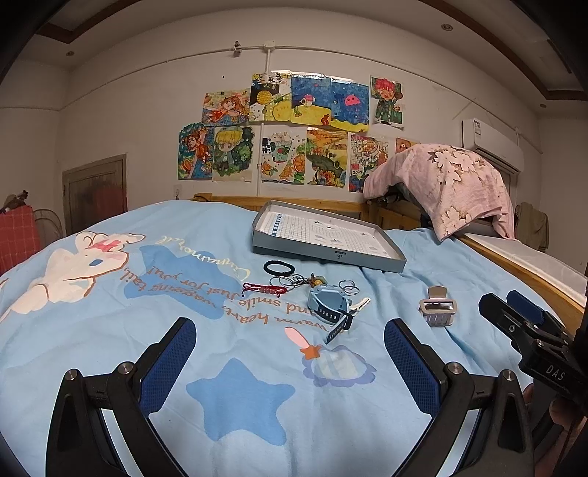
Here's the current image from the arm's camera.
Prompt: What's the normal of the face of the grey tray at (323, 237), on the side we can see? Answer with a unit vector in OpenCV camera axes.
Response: [0.20, -0.90, -0.39]

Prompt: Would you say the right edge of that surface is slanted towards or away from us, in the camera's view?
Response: away from us

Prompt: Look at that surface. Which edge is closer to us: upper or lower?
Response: the lower edge

